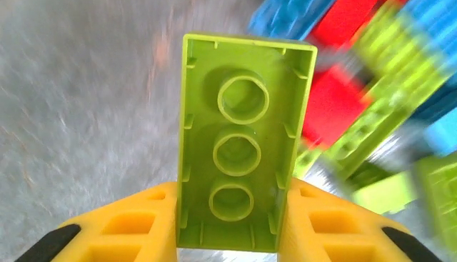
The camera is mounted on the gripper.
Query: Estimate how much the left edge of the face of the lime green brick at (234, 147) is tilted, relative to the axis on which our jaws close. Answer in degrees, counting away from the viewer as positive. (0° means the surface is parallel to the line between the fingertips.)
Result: -6
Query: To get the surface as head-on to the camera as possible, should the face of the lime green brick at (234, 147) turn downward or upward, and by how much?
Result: Turn it 25 deg upward
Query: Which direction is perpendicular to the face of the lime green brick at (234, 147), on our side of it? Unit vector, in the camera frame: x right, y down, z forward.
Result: [0.09, 0.36, -0.93]
